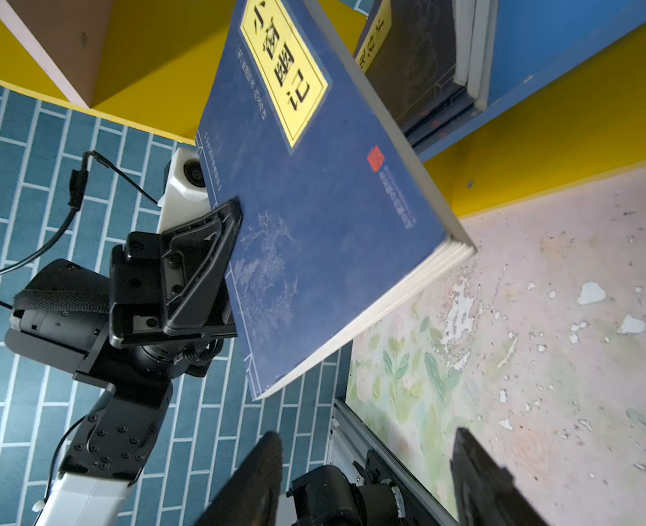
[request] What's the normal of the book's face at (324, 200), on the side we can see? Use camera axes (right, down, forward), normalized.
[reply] x=-0.78, y=-0.06, z=-0.62
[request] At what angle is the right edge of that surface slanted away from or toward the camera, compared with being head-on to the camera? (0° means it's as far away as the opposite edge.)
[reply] 52 deg toward.
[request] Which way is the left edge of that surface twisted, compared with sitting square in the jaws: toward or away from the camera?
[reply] Away.
